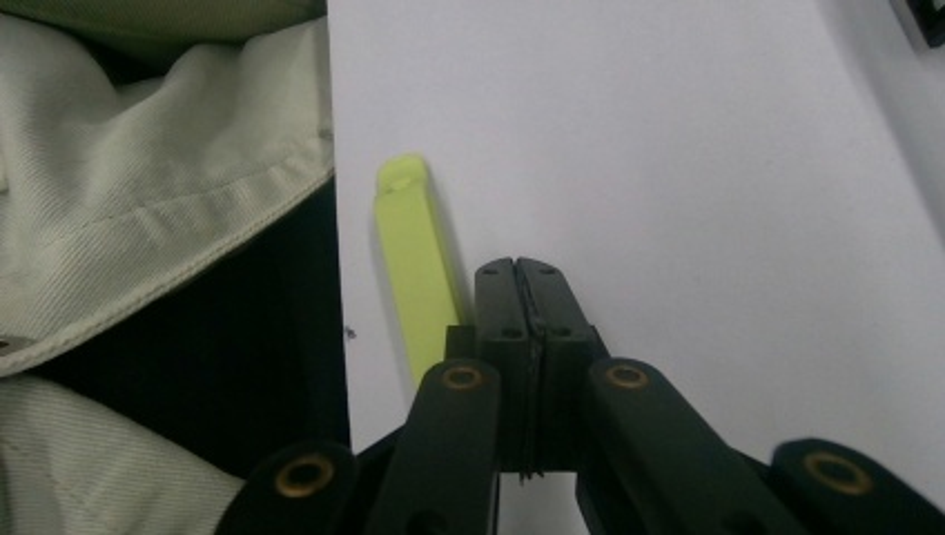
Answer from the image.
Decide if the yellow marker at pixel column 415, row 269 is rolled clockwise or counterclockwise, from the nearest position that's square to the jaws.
counterclockwise

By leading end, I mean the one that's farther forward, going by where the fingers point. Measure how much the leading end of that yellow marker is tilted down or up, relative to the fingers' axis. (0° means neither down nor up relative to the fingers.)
56 deg up

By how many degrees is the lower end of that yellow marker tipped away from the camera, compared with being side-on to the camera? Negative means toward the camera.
-17

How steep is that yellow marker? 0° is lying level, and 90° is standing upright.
2 deg

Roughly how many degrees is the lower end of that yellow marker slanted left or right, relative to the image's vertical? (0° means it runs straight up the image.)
11 deg right

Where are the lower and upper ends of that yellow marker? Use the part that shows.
column 437, row 380 and column 394, row 156

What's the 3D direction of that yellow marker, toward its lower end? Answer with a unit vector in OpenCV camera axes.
x=0.21, y=0.94, z=-0.26

